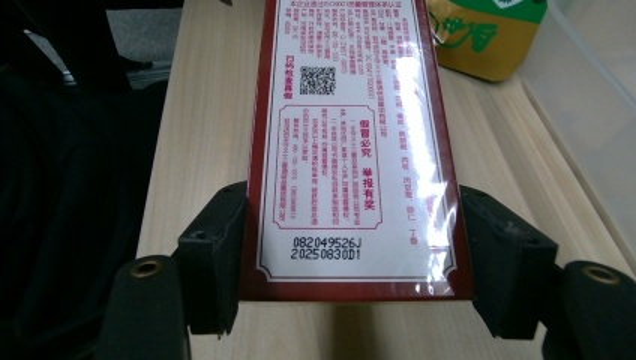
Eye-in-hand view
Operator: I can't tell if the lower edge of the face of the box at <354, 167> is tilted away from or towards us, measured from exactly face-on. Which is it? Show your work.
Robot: Normal (right, down, forward): x=0.00, y=-0.32, z=-0.95
Result: Towards.
